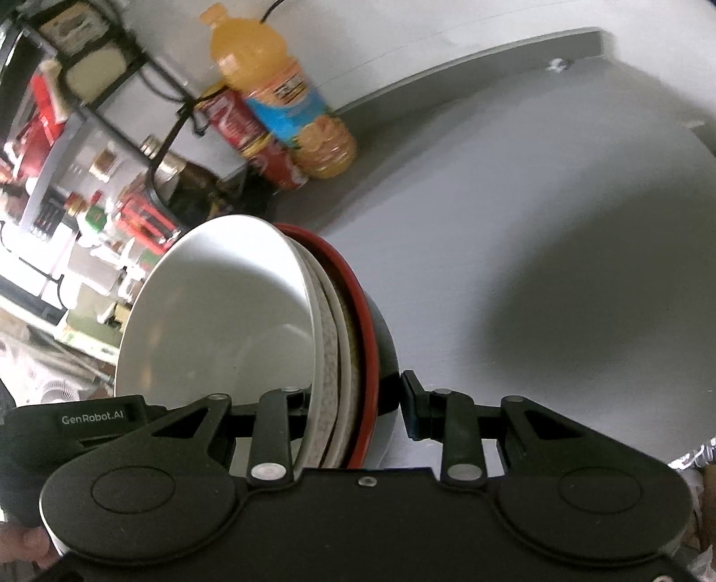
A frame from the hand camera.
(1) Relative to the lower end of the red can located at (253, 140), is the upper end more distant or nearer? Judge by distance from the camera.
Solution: Nearer
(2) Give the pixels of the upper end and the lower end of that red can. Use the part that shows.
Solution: (208, 93) and (298, 188)
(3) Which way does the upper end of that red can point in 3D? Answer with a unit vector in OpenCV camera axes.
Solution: [-0.53, -0.51, -0.68]
